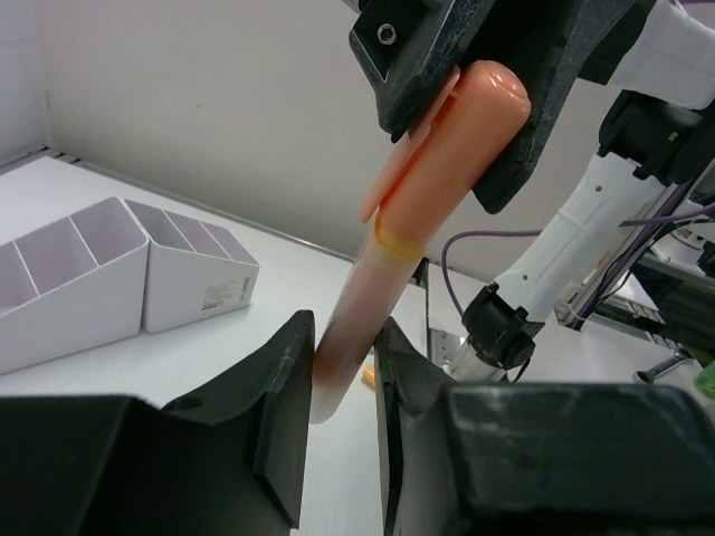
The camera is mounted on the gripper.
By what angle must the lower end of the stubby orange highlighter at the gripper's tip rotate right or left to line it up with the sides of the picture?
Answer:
turn it 27 degrees right
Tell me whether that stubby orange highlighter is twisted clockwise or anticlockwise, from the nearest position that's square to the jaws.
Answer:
clockwise
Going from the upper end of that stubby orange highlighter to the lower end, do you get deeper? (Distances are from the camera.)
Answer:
yes
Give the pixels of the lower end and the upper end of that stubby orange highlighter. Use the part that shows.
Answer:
(x=306, y=418) and (x=490, y=59)
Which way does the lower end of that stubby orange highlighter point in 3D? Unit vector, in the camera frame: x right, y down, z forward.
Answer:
[-0.29, 0.66, 0.69]
